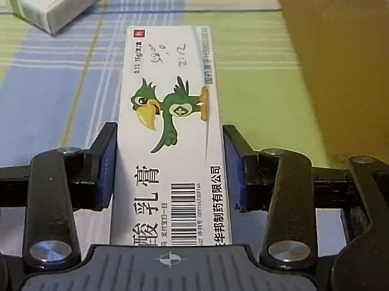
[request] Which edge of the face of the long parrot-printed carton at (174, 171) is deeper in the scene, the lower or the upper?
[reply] upper
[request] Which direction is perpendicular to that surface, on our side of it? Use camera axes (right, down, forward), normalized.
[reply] (0.03, -0.41, -0.91)
